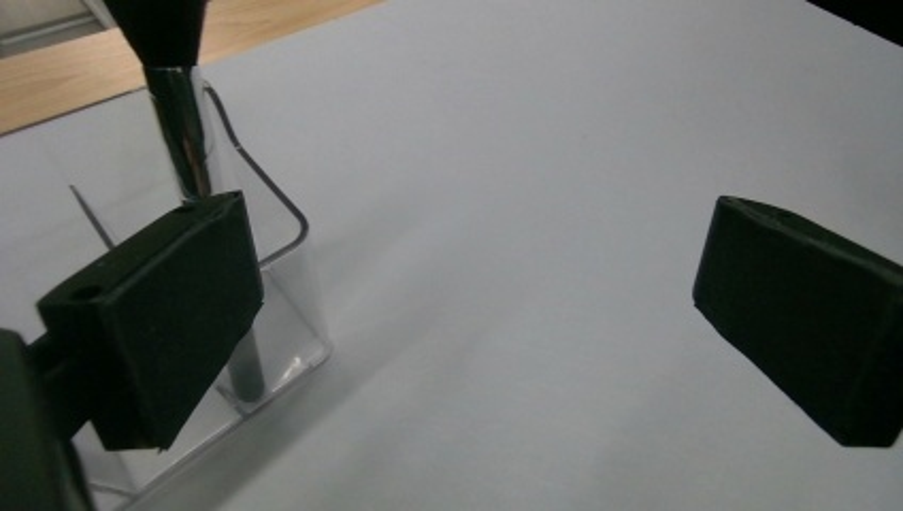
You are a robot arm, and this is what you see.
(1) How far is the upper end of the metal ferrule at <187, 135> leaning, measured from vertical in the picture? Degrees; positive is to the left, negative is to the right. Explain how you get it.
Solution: Ends: upper <171, 66>; lower <202, 199>
Result: 13
